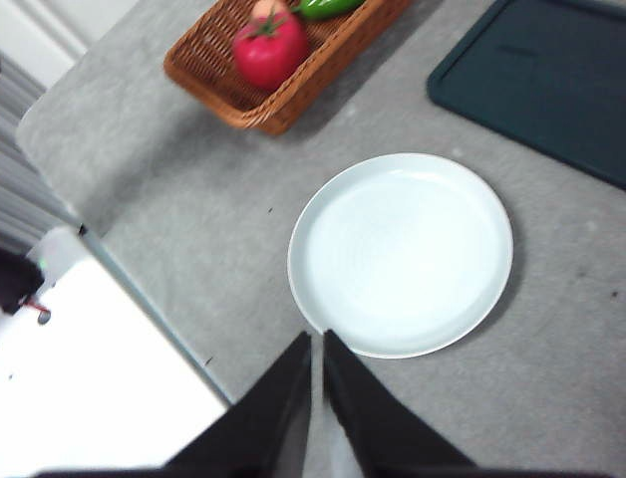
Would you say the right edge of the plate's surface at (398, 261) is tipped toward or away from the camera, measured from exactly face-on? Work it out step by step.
Normal (right, down, forward): x=-0.35, y=-0.40, z=-0.85
Result: toward the camera
